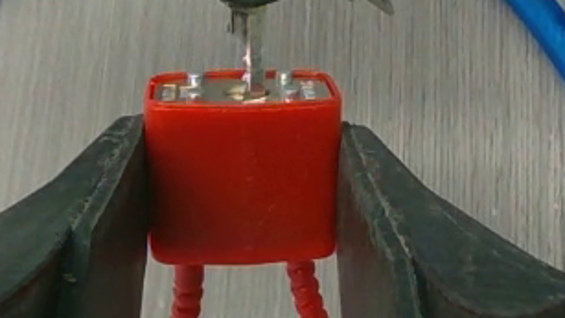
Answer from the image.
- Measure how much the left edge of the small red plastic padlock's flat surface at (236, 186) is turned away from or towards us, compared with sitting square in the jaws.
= Towards by 1 degree.
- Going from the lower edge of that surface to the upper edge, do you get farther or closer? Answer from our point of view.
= Closer.
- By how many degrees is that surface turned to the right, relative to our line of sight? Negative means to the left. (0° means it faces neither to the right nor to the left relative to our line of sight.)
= 0
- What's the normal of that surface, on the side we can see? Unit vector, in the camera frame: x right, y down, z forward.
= [0.06, 0.37, -0.93]
